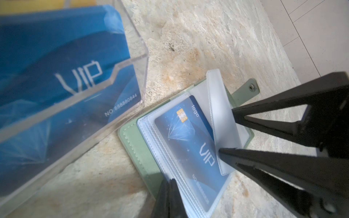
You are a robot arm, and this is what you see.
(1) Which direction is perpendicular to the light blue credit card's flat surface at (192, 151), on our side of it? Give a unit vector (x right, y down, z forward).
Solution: (0.51, -0.30, -0.81)
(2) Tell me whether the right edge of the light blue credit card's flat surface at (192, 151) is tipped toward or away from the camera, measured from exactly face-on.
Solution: away
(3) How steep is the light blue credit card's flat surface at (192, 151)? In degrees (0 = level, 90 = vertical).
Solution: 3°
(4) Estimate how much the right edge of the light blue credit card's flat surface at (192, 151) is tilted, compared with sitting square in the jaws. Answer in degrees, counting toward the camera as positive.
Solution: -28
